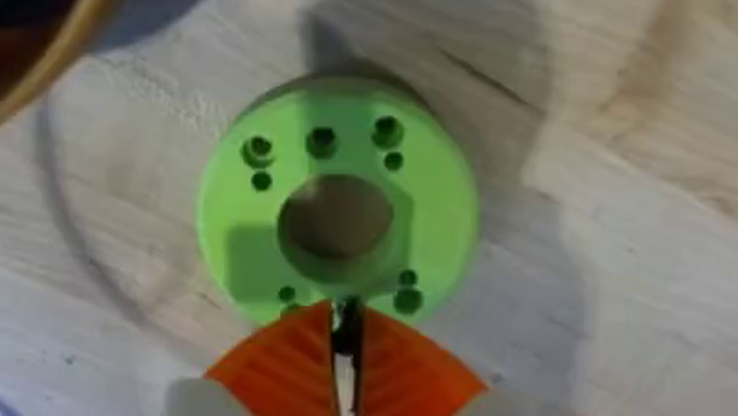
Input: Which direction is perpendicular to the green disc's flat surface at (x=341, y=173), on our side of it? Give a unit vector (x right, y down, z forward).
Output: [0.05, 0.38, -0.92]
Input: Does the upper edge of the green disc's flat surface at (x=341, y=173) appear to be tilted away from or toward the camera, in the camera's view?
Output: toward the camera
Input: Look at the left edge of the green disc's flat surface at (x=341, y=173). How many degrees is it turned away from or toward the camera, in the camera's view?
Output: 1° toward the camera
